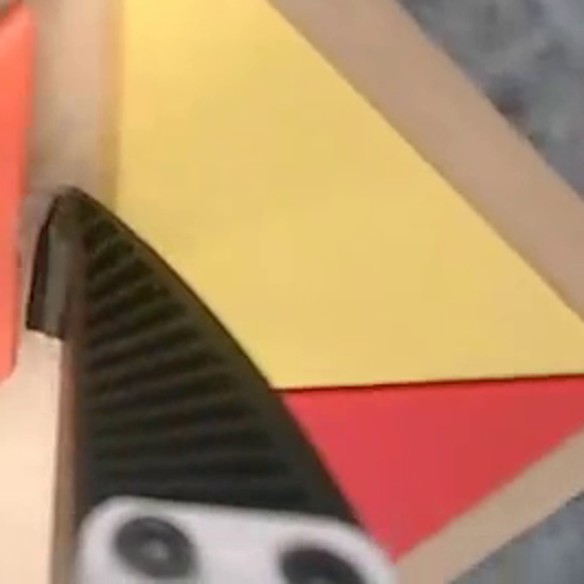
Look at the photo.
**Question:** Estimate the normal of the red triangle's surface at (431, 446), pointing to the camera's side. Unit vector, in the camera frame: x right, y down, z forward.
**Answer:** x=0.32, y=0.54, z=-0.78

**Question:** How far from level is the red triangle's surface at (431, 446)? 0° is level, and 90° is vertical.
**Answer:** 0°

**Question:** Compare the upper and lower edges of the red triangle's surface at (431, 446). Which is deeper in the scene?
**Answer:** Lower

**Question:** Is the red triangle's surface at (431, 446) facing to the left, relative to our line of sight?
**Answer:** No

